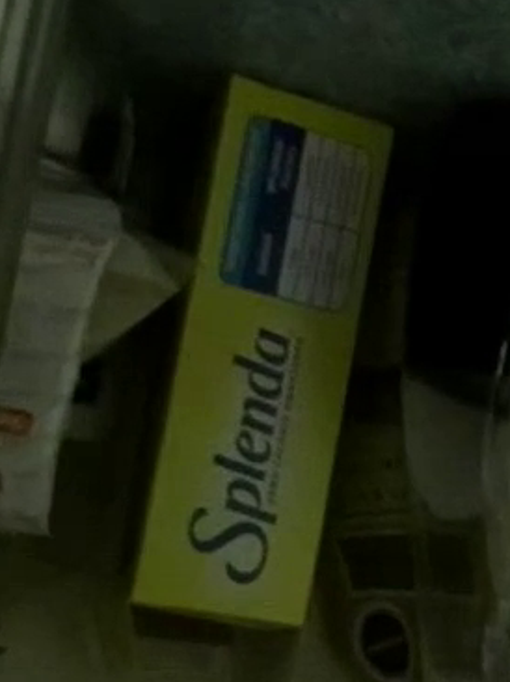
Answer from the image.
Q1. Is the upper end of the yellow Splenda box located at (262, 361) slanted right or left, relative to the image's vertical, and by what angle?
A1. Right by 10 degrees

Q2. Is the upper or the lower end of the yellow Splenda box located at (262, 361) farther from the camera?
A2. Upper

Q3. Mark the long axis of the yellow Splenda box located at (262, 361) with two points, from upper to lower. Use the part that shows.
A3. (308, 94) and (218, 620)

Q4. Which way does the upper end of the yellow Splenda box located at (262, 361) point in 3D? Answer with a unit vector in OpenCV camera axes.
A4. [0.18, -0.97, 0.18]

